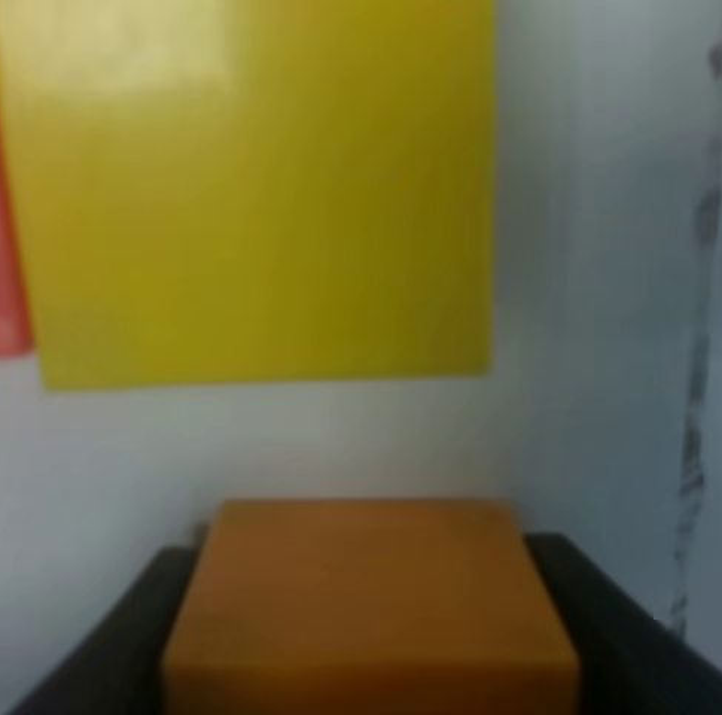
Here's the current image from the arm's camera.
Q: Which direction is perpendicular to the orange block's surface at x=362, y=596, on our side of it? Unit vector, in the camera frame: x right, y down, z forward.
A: x=0.03, y=-0.93, z=-0.35
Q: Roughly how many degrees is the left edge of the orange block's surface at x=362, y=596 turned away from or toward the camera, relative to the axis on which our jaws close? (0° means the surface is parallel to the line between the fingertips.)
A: 0 deg
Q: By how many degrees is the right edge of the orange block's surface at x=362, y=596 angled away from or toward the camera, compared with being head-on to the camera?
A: away by 4 deg
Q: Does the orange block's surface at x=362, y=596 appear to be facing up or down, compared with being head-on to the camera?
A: up
